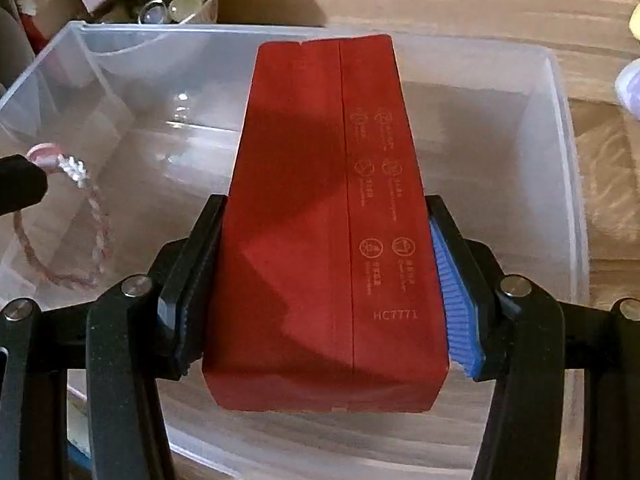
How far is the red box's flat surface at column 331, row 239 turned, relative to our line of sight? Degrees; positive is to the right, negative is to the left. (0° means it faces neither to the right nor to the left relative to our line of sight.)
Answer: 0
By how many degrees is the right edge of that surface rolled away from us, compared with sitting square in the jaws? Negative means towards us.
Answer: -1
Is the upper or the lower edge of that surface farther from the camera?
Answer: Upper.
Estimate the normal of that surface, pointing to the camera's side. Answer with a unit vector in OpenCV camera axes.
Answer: (-0.02, -0.53, -0.85)
